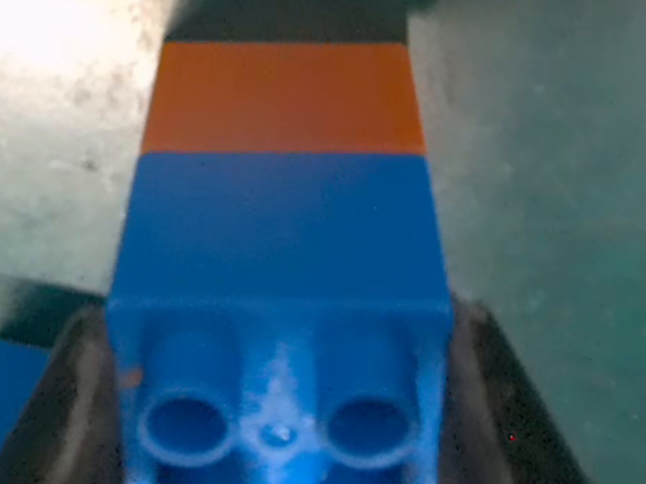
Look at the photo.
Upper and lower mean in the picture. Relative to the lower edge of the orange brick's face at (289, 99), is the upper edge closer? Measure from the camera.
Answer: No.
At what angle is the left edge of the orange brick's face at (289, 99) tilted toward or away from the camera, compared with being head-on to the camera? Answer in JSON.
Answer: {"direction": "toward", "degrees": 2}
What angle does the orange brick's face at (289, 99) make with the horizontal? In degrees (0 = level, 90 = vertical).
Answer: 88°.
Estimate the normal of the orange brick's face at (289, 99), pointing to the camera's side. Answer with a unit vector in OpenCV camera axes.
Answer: x=0.04, y=-0.69, z=-0.72
